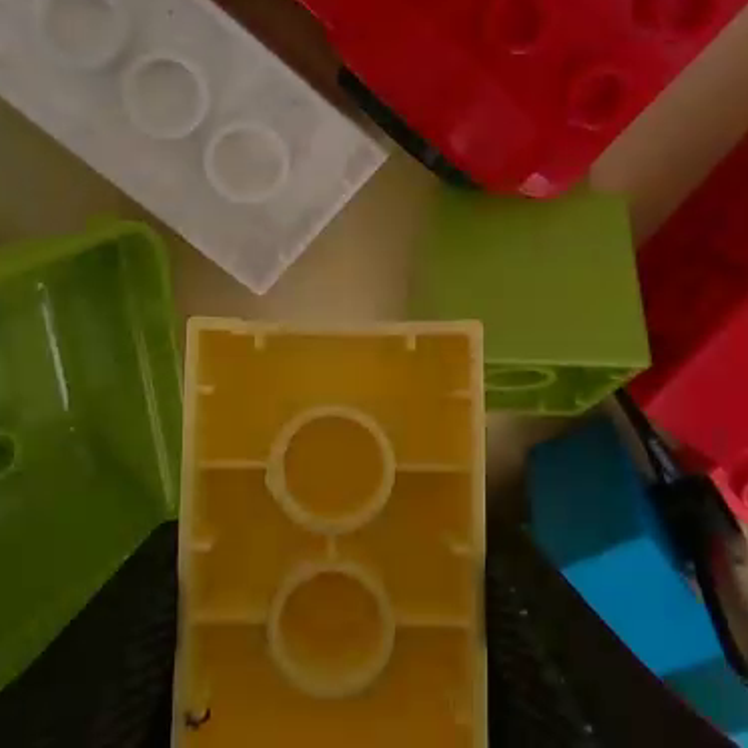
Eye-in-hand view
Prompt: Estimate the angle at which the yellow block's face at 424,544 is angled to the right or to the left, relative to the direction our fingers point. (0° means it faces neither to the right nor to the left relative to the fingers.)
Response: right by 2 deg

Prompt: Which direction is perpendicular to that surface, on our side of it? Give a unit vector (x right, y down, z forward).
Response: x=0.08, y=-0.05, z=-1.00

